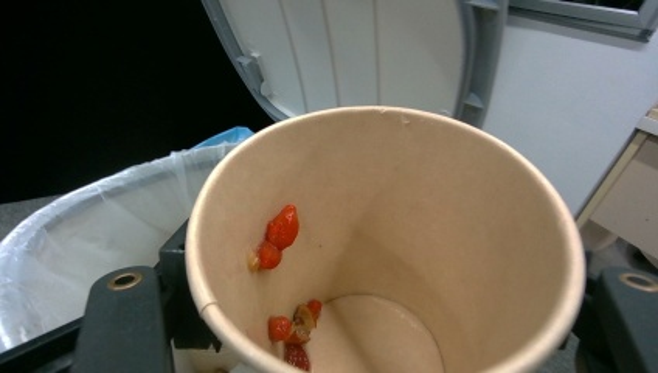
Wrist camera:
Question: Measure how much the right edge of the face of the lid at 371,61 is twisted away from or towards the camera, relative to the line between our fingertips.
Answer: Towards the camera by 44°

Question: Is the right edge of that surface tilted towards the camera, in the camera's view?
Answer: Yes

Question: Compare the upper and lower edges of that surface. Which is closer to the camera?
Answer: The upper edge

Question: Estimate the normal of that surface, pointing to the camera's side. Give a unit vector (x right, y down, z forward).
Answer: [-0.69, 0.59, -0.41]

